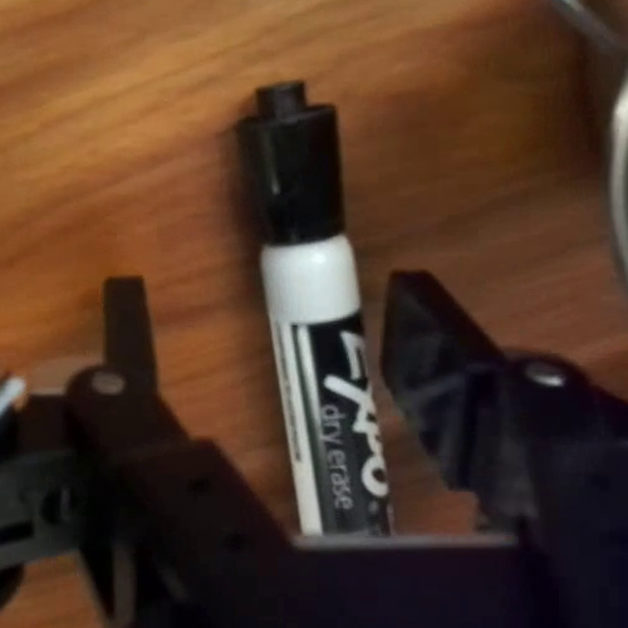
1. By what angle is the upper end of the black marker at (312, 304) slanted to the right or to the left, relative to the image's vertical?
7 deg left
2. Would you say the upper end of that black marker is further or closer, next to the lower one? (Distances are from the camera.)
Closer
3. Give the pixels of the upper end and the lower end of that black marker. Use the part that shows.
(284, 83) and (341, 537)
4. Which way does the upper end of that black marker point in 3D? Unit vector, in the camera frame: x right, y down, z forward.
(-0.11, -0.97, -0.22)
